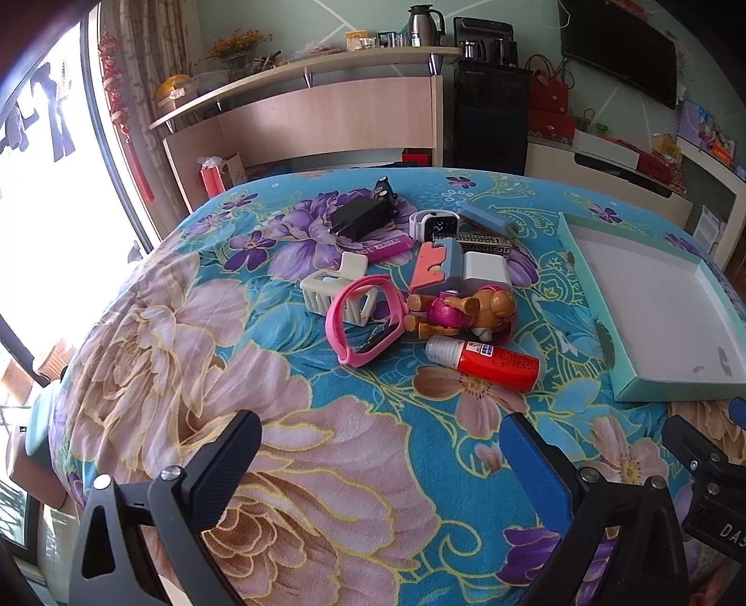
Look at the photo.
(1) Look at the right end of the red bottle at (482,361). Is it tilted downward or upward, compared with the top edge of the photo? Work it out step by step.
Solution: Ends: right (537,378); left (426,344)
Result: Downward.
